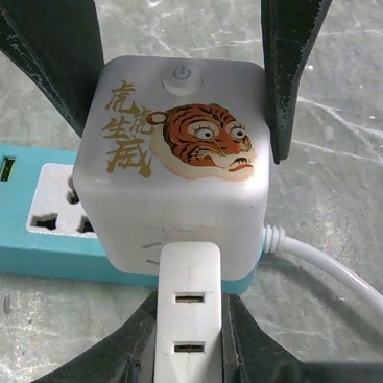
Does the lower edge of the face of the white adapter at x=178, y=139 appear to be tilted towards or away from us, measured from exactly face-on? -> towards
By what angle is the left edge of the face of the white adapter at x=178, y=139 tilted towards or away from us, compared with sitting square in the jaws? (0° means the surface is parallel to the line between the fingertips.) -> towards by 1 degree
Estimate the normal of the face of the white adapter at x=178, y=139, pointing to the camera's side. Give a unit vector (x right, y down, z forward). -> (-0.04, -0.57, -0.82)
